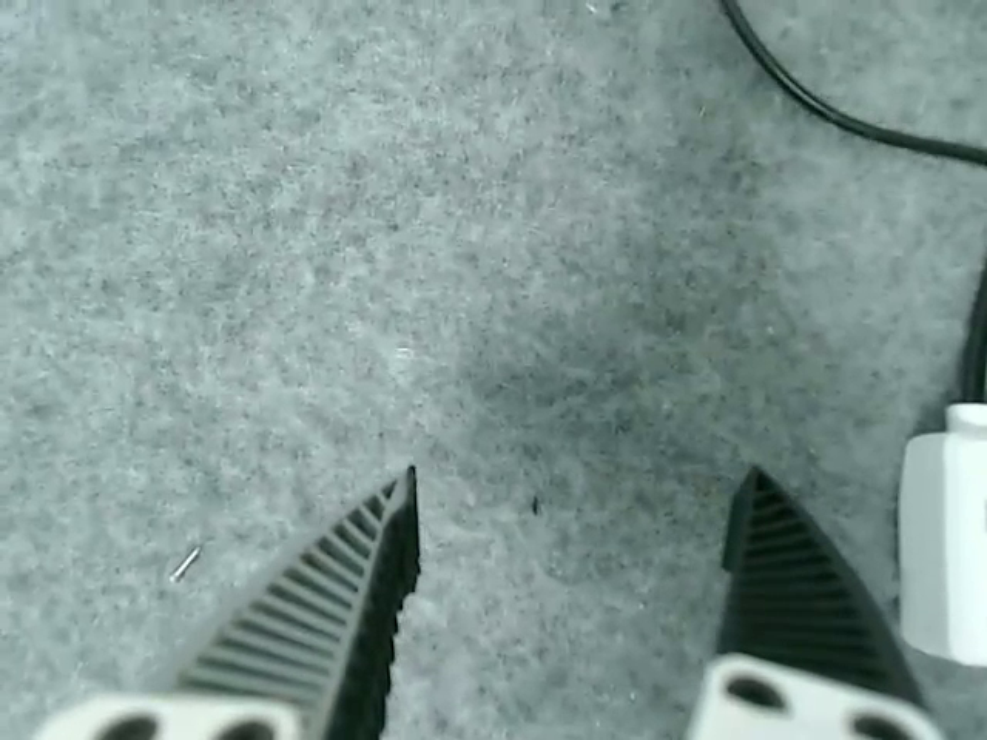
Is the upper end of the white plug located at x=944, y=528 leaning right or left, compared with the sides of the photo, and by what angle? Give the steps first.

Ends: upper x=949, y=403; lower x=938, y=658
Result: 3° right

